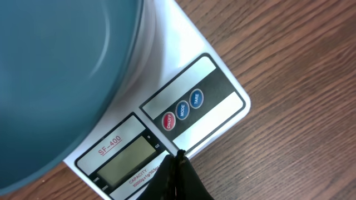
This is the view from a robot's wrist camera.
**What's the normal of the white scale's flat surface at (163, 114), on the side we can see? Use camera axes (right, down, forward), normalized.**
x=0.04, y=0.17, z=-0.98

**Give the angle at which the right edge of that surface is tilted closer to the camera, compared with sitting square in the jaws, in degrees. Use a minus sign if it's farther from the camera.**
-3

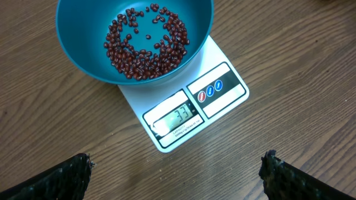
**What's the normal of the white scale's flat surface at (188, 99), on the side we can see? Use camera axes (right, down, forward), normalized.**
x=0.02, y=-0.12, z=-0.99

